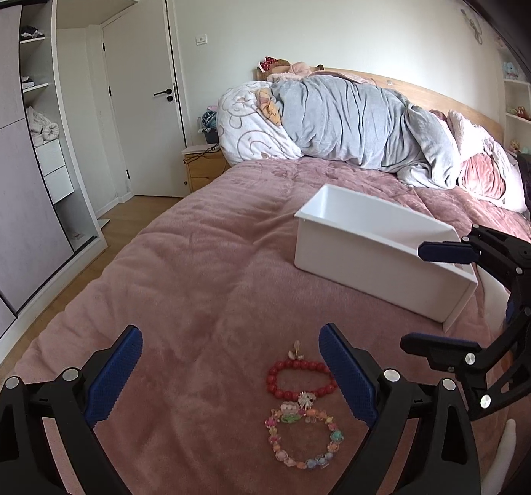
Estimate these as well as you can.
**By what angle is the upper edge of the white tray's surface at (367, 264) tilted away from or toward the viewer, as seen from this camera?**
37° toward the viewer.

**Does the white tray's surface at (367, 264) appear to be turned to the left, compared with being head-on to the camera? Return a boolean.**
True

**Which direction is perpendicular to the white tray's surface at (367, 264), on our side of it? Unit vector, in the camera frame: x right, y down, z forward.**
[-0.48, 0.54, -0.69]

